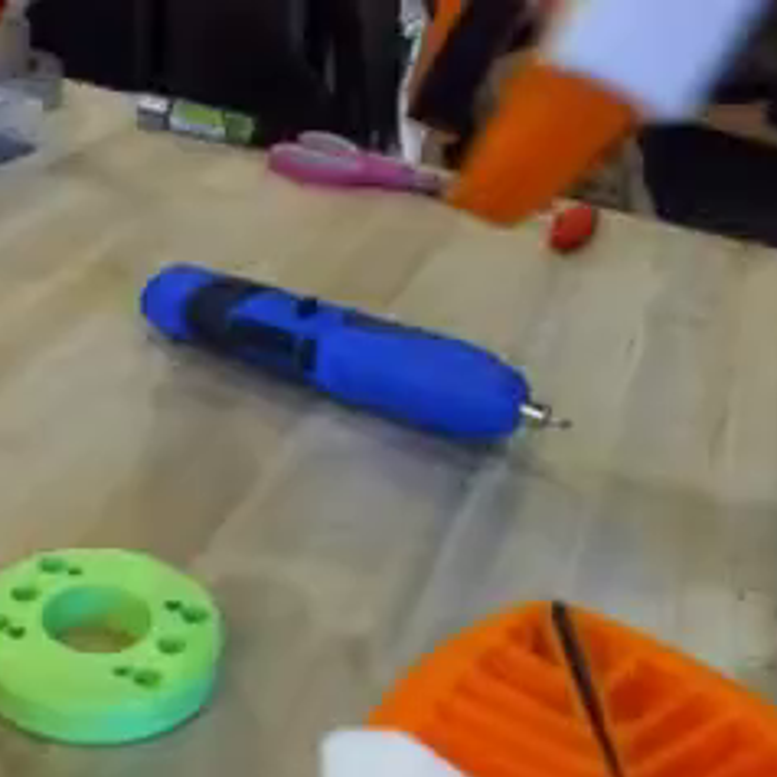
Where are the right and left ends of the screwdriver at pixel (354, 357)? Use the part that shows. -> (567, 424) and (143, 290)
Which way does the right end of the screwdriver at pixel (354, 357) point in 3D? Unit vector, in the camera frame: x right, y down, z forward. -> (0.90, 0.29, -0.32)
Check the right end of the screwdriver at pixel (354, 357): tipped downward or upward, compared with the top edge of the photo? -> down
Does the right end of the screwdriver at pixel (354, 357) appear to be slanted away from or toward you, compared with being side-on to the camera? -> toward
